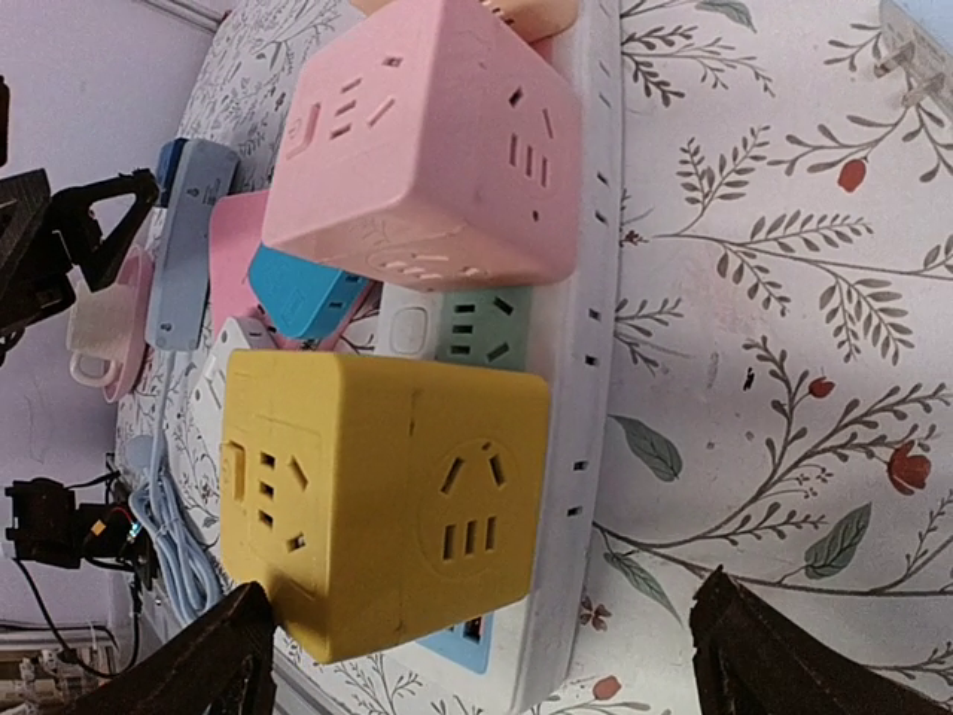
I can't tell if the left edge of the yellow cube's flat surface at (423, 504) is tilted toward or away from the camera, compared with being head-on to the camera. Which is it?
Toward

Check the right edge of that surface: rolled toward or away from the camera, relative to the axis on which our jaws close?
Away

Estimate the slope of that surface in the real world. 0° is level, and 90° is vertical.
85°

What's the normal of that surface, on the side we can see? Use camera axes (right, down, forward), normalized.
(0.73, 0.03, -0.69)

